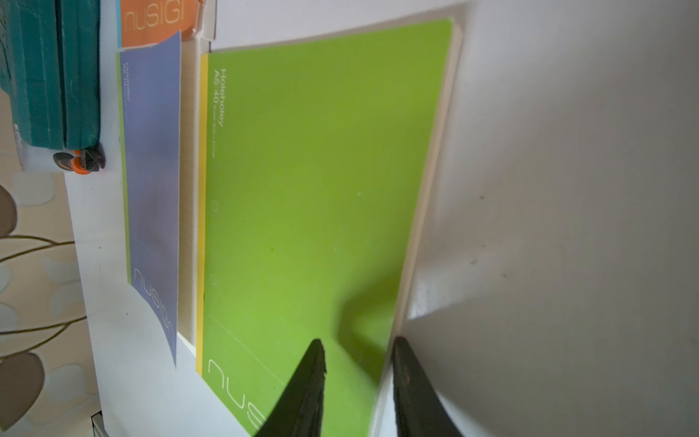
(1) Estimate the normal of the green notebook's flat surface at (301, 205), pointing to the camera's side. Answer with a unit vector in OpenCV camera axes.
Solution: (-0.53, 0.12, -0.84)
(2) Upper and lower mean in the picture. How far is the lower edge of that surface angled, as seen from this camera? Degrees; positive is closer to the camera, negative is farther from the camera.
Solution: -7
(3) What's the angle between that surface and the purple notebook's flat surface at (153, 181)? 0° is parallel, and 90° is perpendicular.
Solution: 3 deg
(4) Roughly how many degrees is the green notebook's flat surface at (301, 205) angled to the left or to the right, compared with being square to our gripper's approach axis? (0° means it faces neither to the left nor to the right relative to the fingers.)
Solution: 33 deg to the left
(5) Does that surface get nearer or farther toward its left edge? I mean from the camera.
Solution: farther
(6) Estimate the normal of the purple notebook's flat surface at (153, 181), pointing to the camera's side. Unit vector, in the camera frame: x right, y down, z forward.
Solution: (-0.56, 0.10, -0.82)
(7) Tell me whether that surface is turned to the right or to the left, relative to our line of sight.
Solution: to the left
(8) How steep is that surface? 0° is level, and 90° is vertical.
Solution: 2 deg
